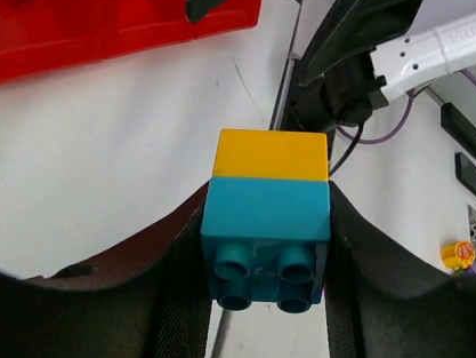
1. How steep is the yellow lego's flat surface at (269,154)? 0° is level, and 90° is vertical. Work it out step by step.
Normal (right, down, forward): [-0.05, -0.65, -0.76]
Up: [0.58, -0.31, -0.75]
Result: 42°.
